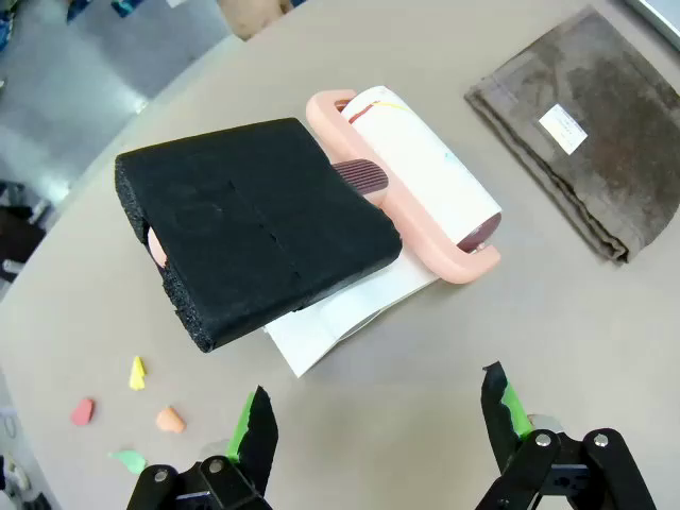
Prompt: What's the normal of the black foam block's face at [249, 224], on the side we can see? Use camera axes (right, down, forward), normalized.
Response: (0.36, -0.53, -0.77)

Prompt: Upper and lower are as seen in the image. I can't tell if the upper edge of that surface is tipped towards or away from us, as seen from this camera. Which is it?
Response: away

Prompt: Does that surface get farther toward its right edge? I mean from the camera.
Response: yes

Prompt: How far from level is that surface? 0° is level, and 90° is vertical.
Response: 40°

